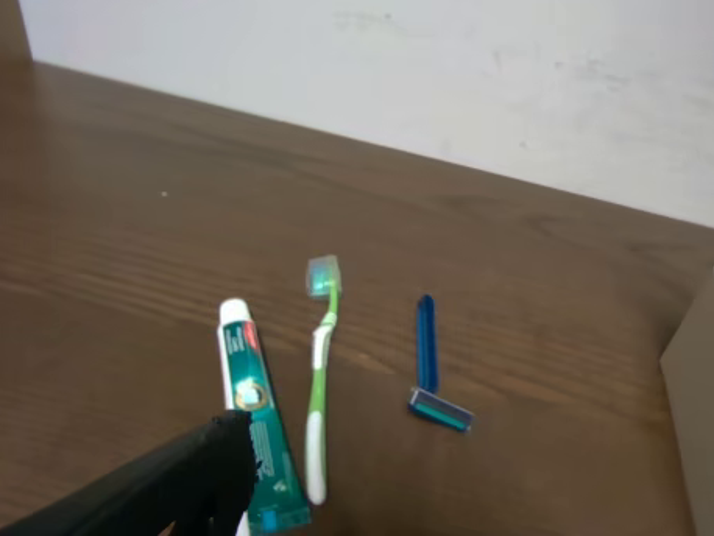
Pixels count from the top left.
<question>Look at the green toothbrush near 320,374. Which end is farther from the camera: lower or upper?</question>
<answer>The upper end</answer>
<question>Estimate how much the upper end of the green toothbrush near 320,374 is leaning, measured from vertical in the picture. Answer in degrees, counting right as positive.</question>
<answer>4</answer>
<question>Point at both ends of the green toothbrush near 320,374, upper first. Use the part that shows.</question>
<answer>329,256 and 310,504</answer>
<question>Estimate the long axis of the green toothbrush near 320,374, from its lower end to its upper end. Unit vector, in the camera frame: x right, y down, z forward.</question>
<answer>x=0.00, y=-0.59, z=0.80</answer>
